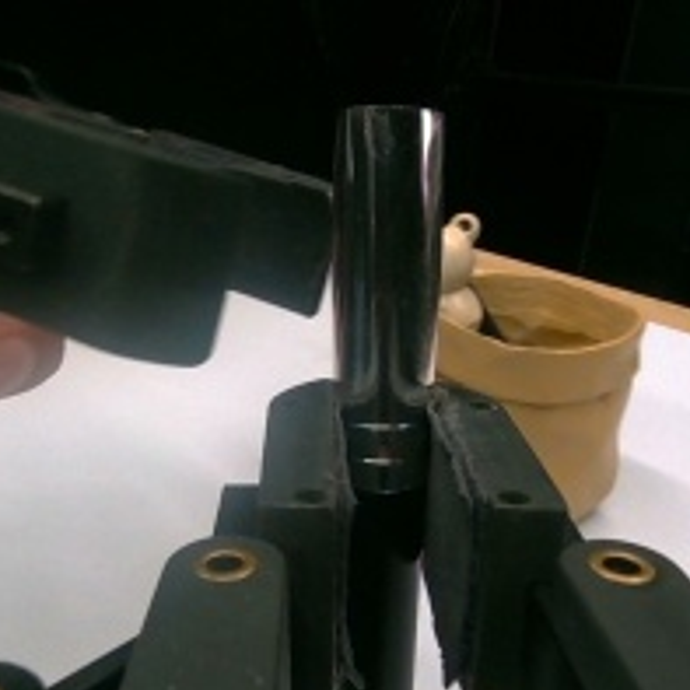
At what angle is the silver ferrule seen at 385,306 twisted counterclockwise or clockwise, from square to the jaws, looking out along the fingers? counterclockwise by 2°
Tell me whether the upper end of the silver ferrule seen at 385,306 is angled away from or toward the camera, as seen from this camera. toward
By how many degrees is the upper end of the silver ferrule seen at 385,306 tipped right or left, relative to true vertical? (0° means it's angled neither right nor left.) left by 2°
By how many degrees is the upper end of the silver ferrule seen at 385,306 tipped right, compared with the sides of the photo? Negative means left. 0
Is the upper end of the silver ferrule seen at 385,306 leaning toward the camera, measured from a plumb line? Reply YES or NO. NO
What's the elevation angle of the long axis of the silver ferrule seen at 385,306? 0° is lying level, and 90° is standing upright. 81°
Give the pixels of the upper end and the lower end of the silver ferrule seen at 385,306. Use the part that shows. 386,106 and 384,492
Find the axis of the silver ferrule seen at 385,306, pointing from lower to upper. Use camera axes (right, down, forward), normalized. [-0.01, -0.97, -0.22]
